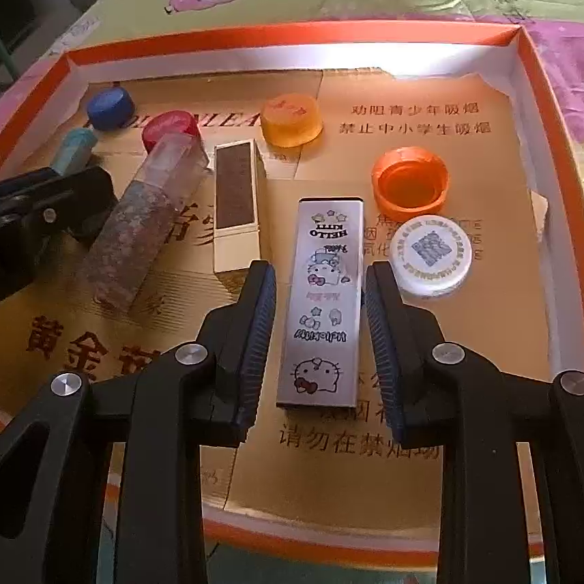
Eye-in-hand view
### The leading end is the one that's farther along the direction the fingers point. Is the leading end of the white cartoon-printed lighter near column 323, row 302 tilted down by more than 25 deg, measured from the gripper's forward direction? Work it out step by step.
Ends: upper column 326, row 195; lower column 320, row 408
Axis, lower to upper (right, down, forward): x=0.06, y=-0.94, z=0.35
Fingers: x=0.07, y=-0.53, z=0.84
Result: no

